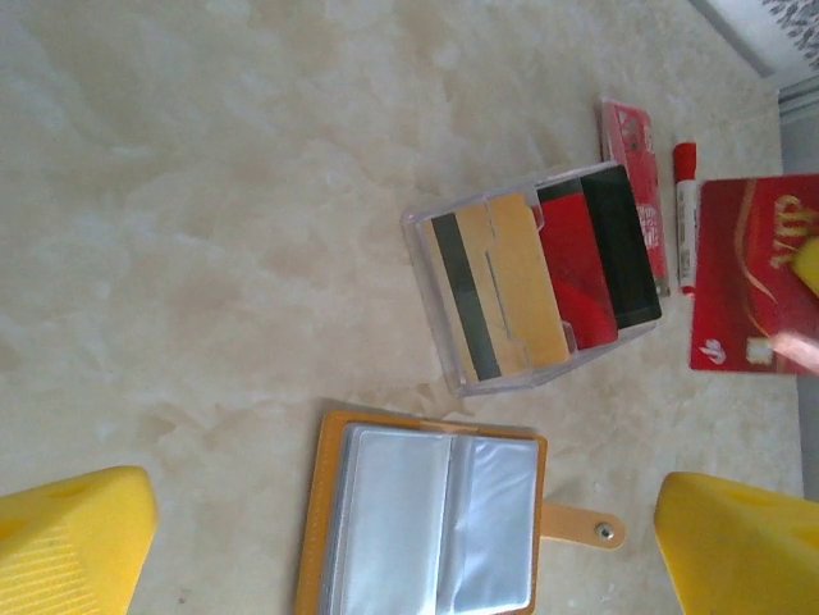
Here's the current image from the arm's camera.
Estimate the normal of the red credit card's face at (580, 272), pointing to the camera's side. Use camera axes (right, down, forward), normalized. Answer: [0.07, 0.08, -0.99]
